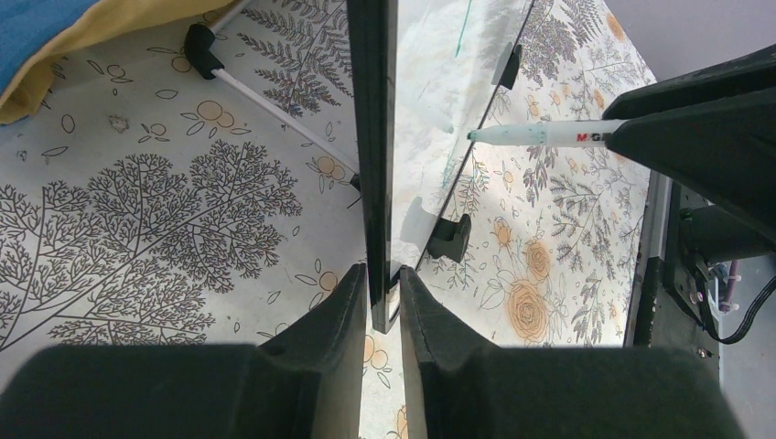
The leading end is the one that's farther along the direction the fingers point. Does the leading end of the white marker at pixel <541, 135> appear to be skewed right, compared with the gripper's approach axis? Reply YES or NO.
NO

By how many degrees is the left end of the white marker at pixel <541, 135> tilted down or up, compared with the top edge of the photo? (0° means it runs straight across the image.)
Down by 1 degree

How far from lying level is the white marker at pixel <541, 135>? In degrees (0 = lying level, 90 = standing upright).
55 degrees

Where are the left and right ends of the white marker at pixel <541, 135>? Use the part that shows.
<468, 136> and <625, 133>

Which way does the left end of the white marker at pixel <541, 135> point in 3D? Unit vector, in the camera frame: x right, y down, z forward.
(-0.89, -0.07, 0.45)

